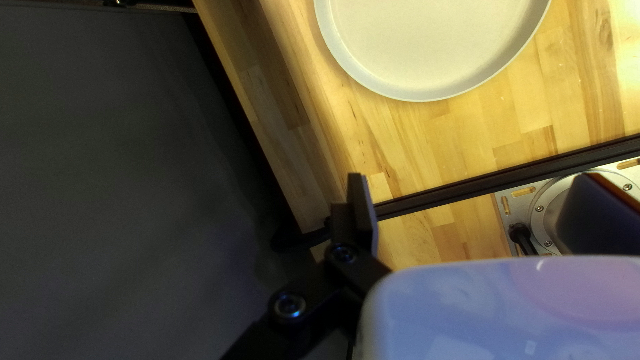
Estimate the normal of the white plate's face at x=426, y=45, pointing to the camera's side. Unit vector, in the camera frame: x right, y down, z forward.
x=-0.20, y=0.39, z=-0.90
